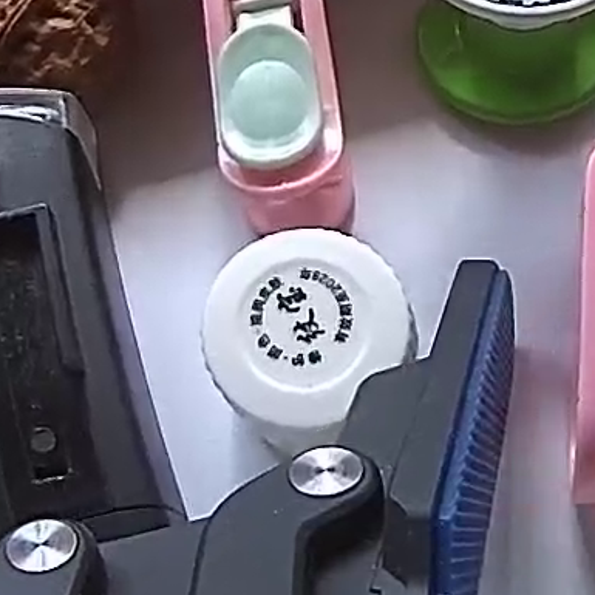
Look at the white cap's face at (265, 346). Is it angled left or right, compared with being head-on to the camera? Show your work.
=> Normal (right, down, forward): x=-0.17, y=-0.36, z=-0.92
Result: left
